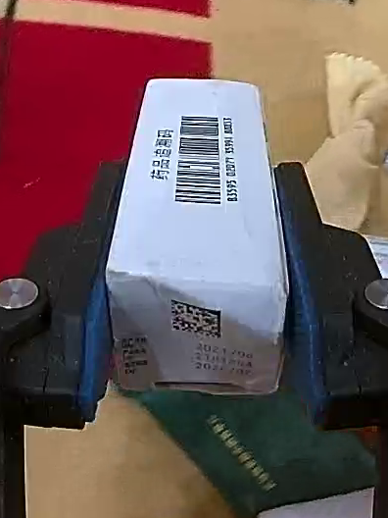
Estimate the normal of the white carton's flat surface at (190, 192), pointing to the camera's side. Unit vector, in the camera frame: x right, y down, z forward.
(0.00, -0.69, -0.72)
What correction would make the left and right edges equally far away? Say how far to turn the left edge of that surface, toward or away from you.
0 deg
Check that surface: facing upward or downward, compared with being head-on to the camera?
Up
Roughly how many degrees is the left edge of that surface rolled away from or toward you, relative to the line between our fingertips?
0 deg
